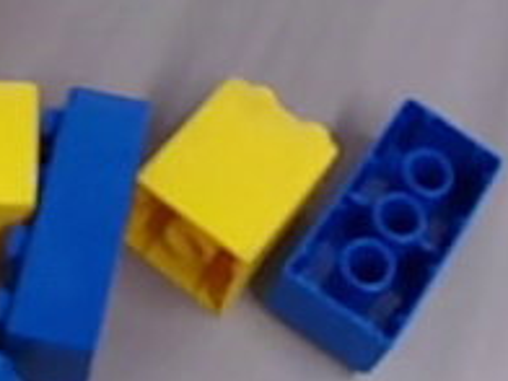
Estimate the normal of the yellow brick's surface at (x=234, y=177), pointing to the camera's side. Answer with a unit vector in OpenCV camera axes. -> x=0.23, y=-0.47, z=-0.85
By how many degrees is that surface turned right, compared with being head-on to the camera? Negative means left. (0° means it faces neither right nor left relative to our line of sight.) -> 14
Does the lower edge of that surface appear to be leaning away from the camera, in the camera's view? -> No
